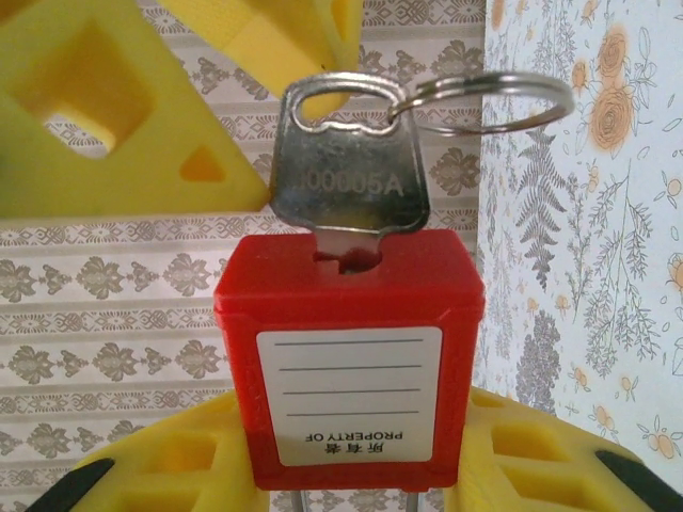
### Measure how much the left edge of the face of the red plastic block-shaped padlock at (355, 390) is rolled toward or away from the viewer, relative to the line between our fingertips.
1° toward.

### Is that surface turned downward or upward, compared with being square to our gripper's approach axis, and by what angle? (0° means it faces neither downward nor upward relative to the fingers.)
2° down.

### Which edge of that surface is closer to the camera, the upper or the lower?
Upper.

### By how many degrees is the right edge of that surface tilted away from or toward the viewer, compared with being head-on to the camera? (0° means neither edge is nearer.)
3° away.

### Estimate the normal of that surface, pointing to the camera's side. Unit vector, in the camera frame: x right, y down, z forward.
[0.00, 0.47, -0.88]

